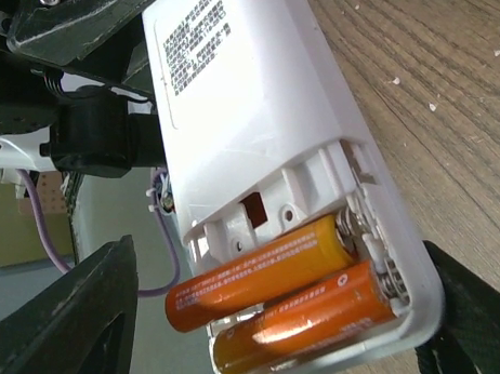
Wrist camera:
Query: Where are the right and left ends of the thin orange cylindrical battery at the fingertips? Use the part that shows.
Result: 346,237 and 166,316
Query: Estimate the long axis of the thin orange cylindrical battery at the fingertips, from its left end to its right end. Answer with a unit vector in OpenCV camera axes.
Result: [0.75, -0.41, -0.52]
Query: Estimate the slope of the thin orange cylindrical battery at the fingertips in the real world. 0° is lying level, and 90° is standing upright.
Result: 20°.
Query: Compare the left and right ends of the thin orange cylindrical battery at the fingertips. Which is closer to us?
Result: Right.
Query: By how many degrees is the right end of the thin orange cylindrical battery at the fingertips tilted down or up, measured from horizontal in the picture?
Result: 24° up.
